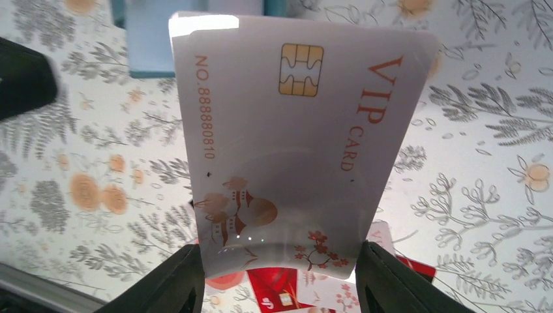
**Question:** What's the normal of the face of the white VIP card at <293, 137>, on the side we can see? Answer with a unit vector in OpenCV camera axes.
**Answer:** (-0.06, 0.55, -0.83)

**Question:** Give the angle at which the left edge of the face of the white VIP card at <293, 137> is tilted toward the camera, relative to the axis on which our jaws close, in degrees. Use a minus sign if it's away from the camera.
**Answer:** -2

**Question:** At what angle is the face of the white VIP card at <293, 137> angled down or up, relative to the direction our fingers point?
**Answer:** 8° down

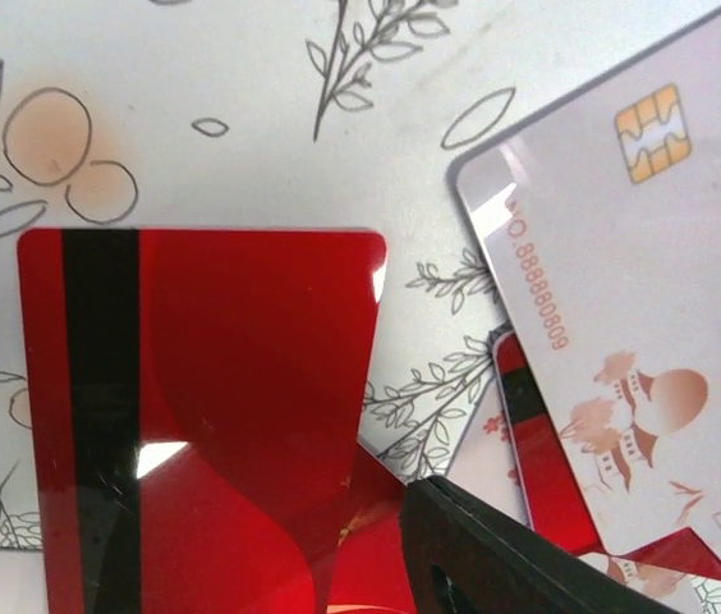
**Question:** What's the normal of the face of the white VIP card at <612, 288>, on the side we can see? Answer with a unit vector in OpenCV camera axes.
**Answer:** (0.35, 0.36, -0.87)

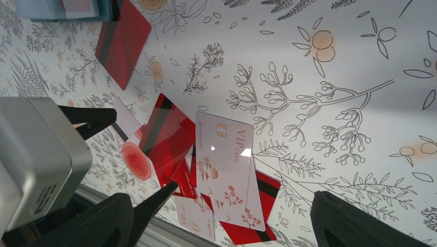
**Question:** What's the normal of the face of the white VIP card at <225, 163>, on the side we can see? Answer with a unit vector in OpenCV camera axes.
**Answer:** (-0.51, 0.34, -0.79)

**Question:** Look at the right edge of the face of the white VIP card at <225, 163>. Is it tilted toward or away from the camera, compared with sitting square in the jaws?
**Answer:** toward

